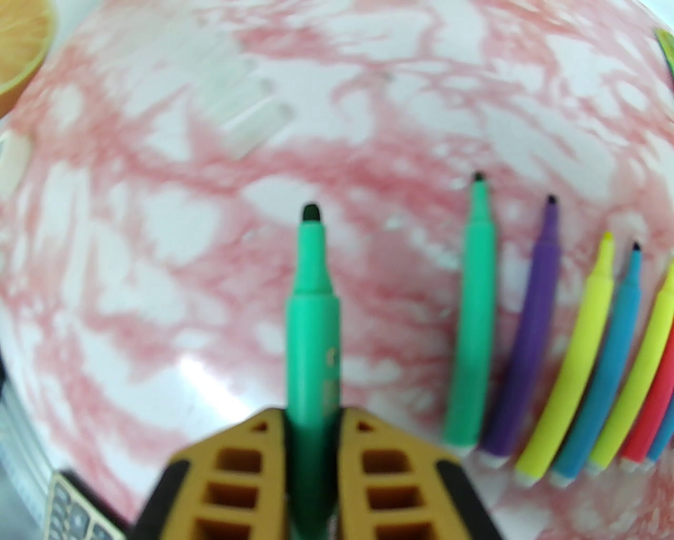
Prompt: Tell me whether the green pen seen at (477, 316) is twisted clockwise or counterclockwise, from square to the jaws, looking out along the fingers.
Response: clockwise

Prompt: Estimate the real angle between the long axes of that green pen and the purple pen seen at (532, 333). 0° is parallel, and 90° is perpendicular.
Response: 11 degrees

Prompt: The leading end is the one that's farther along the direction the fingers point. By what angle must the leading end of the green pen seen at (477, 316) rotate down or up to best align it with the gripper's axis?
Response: turn it 50 degrees down

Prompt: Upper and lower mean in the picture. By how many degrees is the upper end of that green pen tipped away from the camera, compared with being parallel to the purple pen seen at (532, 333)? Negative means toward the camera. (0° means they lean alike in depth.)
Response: -1

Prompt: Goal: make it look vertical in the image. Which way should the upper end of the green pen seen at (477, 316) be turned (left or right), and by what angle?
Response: turn it 5 degrees left

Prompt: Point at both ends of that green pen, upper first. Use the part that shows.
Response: (478, 172) and (455, 456)

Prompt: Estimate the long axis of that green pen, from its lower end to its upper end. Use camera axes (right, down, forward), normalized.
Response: [0.12, -0.97, 0.19]

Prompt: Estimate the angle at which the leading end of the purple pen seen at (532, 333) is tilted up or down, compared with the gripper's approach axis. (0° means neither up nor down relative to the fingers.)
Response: 53 degrees up

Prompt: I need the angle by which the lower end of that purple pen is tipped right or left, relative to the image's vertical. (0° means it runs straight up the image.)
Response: 14 degrees left

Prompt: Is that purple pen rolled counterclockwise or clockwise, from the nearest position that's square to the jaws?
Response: clockwise

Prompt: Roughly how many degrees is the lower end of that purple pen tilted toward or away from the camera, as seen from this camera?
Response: 7 degrees toward the camera

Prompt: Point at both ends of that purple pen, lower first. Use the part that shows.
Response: (487, 465) and (552, 195)

